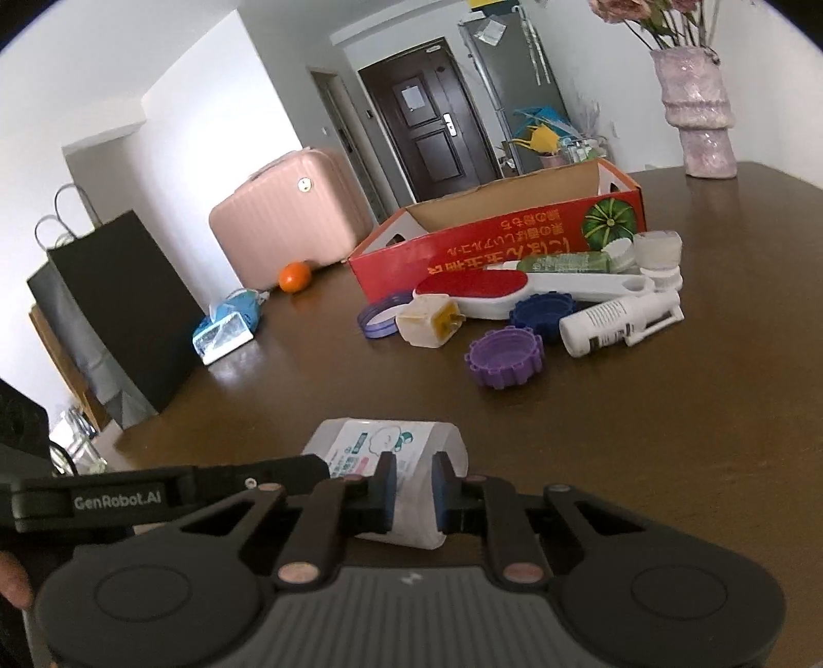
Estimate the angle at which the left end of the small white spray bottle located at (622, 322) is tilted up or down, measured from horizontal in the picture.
Down by 15 degrees

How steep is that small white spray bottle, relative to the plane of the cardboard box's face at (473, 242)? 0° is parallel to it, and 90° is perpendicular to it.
21 degrees

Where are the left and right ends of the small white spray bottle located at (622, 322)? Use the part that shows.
(561, 338) and (681, 306)

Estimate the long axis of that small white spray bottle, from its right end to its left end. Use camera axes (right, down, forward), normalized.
(-0.96, 0.26, 0.06)

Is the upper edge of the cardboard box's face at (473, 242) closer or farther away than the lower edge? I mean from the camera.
Closer

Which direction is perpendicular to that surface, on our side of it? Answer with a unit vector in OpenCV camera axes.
(-0.26, 0.57, -0.78)

